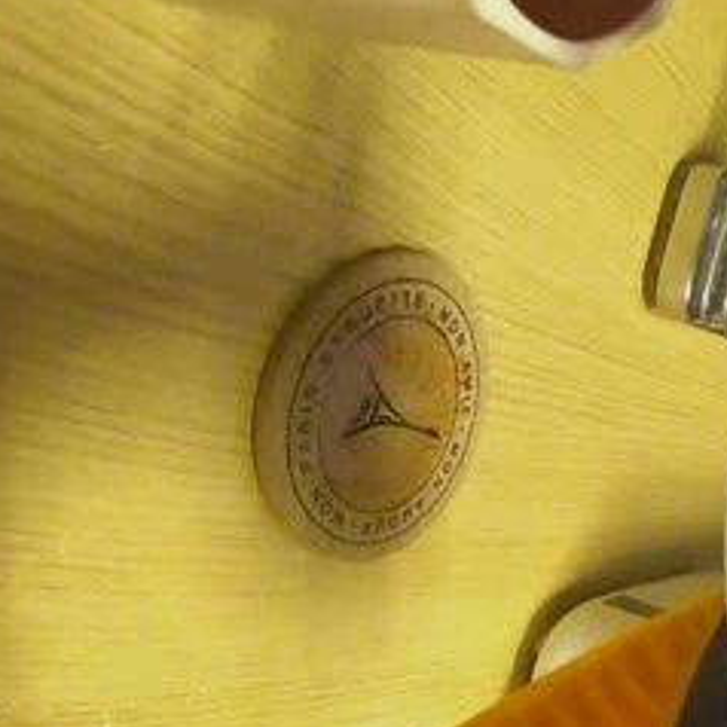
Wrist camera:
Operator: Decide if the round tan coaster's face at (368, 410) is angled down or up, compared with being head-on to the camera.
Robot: down
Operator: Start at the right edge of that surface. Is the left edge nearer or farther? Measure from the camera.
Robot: nearer
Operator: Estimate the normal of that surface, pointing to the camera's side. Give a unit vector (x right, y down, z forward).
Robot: [0.73, 0.16, -0.66]
